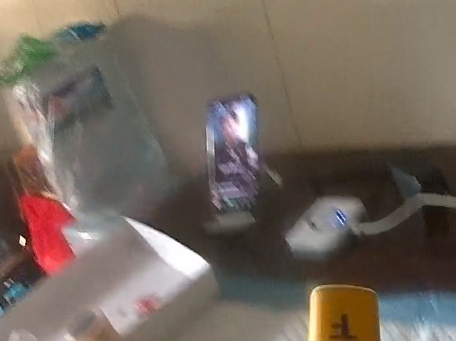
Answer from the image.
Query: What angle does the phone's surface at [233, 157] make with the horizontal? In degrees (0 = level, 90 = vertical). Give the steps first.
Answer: Normal (right, down, forward): x=-0.55, y=-0.03, z=-0.83
Up: x=-0.33, y=-0.89, z=-0.32
Result: 62 degrees
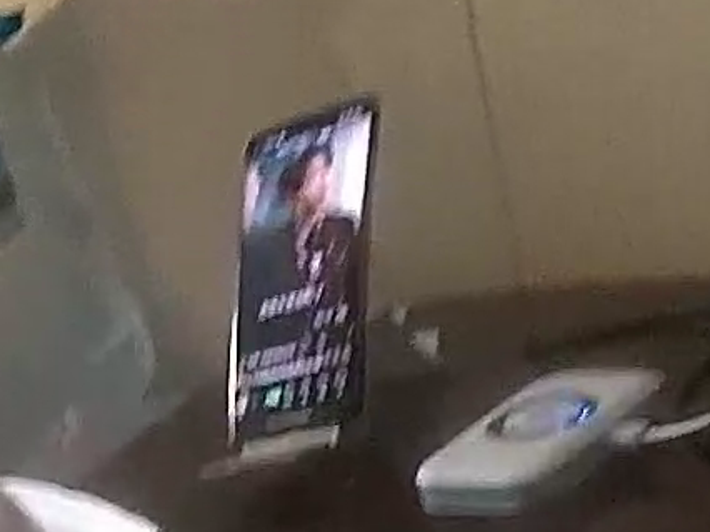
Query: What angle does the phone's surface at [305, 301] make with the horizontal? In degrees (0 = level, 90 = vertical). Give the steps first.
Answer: Normal (right, down, forward): x=-0.57, y=-0.20, z=-0.80
Up: x=-0.29, y=-0.95, z=-0.14
Result: 62 degrees
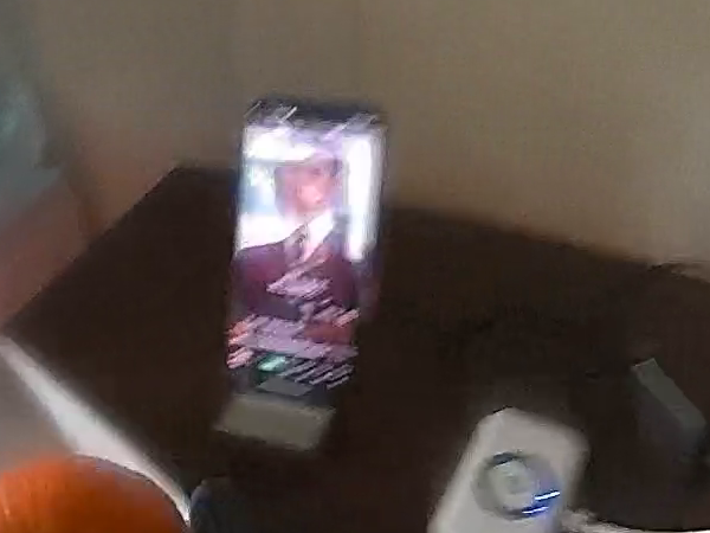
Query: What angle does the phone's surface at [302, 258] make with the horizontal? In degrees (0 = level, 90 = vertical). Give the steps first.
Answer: Normal (right, down, forward): x=-0.18, y=0.11, z=-0.98
Up: x=0.02, y=-0.81, z=-0.58
Result: 62 degrees
